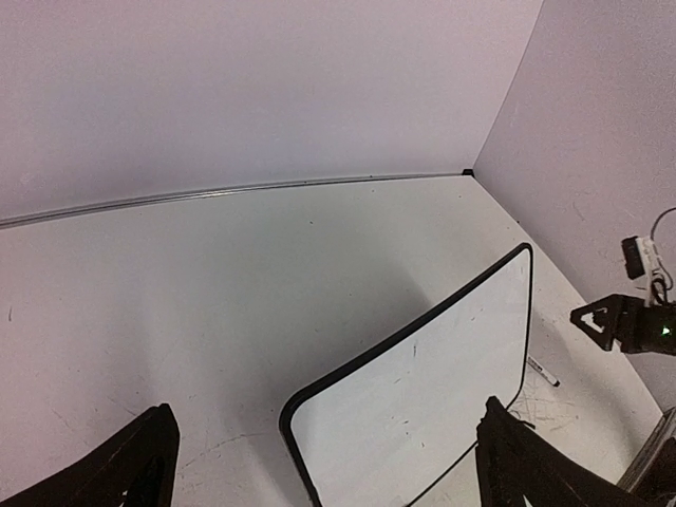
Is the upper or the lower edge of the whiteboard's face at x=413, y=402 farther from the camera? lower
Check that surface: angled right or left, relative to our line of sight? right
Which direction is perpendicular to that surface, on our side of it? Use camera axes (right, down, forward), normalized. (0.59, 0.17, -0.79)
